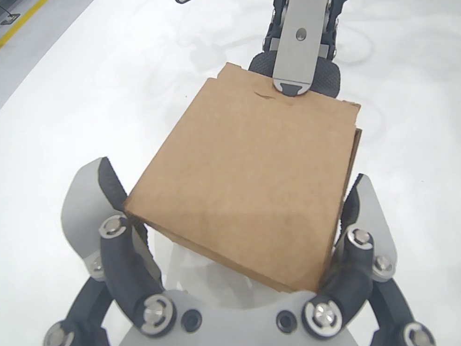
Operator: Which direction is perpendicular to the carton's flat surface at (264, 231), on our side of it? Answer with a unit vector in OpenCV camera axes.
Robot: [0.07, -0.33, -0.94]
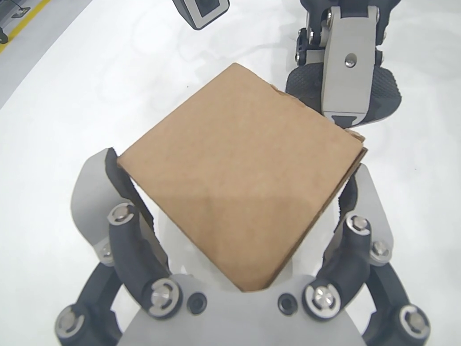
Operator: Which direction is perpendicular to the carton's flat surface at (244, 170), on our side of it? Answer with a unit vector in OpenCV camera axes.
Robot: [-0.07, -0.36, -0.93]
